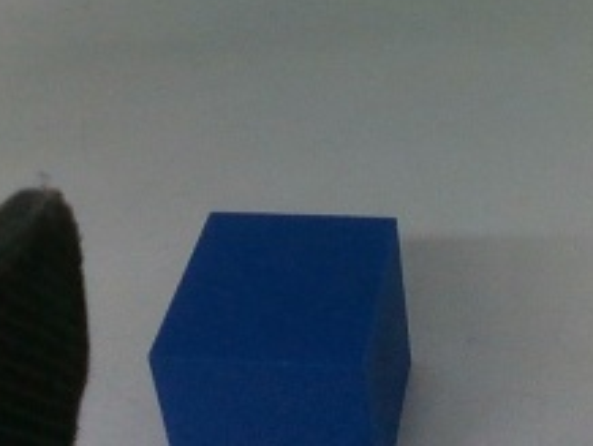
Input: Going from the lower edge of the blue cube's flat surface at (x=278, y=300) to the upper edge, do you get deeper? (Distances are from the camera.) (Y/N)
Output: Y
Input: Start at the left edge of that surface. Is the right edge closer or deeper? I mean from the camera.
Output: Closer
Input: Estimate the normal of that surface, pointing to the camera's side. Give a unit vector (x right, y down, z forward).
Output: x=-0.13, y=-0.76, z=-0.64
